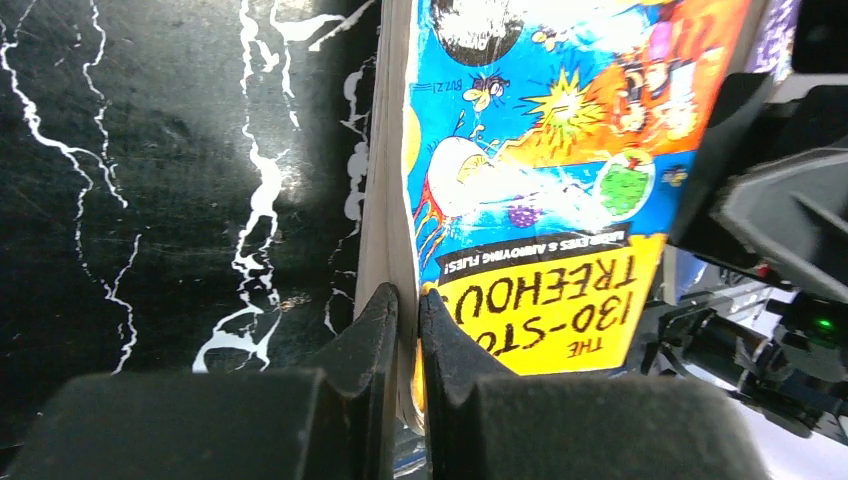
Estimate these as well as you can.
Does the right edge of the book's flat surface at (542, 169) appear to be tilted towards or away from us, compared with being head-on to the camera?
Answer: Away from us.
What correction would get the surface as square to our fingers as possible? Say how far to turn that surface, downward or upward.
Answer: Turn it 29° downward.
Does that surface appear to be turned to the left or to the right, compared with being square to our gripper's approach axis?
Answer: To the right.
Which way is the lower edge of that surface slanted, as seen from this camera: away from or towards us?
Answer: Away from us.
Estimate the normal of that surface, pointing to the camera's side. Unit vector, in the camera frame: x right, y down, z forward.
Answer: (0.34, 0.33, -0.88)
